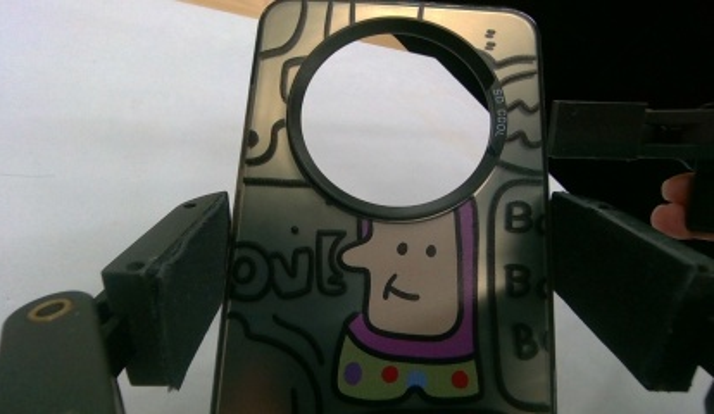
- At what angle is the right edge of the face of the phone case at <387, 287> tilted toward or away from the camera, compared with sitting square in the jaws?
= 1 degree toward.
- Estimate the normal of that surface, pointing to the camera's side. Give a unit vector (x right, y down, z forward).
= (0.01, -0.19, -0.98)
